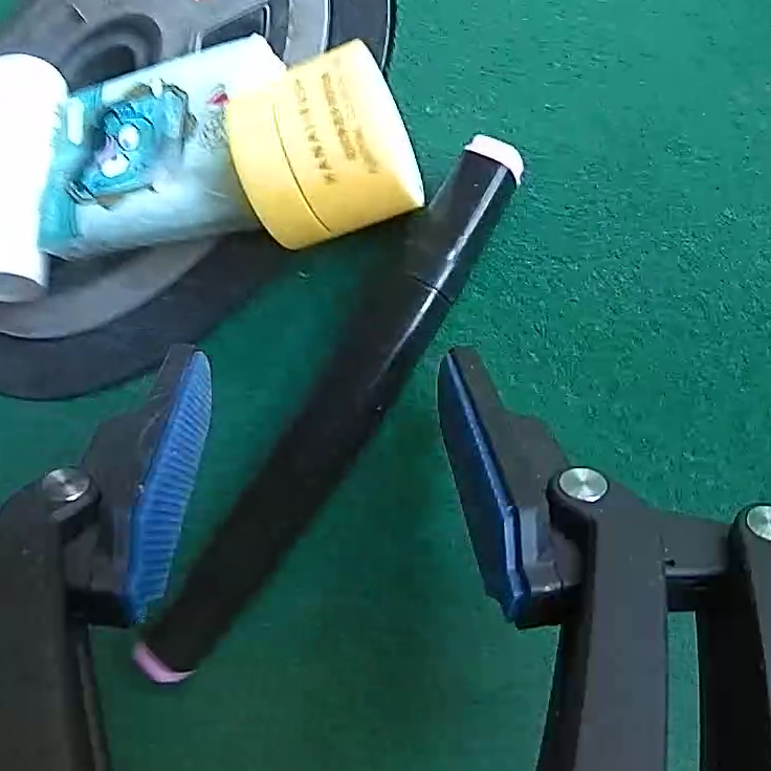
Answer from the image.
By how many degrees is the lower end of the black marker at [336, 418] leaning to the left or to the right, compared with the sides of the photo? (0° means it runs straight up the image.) 33° to the left.
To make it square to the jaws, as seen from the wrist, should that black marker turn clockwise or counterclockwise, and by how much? Turn it 34° counterclockwise.
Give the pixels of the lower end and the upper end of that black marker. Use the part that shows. [151, 678] and [503, 141]
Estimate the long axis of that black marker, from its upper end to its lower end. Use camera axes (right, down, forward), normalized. (-0.53, 0.85, 0.07)
